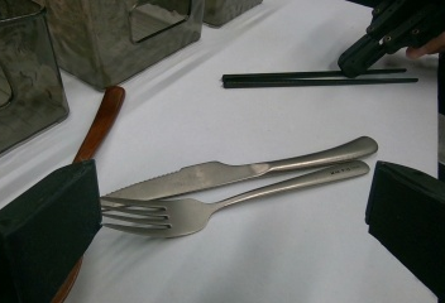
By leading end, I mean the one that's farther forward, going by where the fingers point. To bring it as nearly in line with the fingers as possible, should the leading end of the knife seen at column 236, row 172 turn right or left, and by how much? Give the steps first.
Ends: right column 378, row 149; left column 105, row 194
Axis, left to right (right, down, forward): [0.94, -0.13, 0.31]
Fingers: [-0.05, -0.30, 0.95]
Result: Turn it 73 degrees left.
